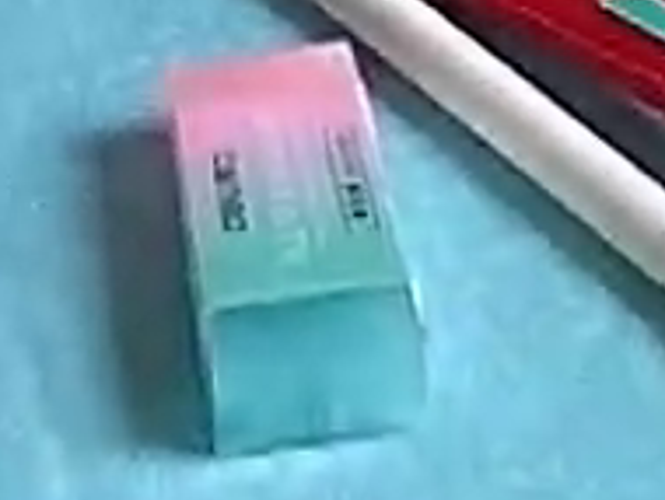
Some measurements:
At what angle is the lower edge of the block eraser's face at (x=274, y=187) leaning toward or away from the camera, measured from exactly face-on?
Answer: Toward by 51 degrees.
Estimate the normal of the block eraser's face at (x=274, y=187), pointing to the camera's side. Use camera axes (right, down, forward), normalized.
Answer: x=-0.01, y=-0.76, z=-0.65
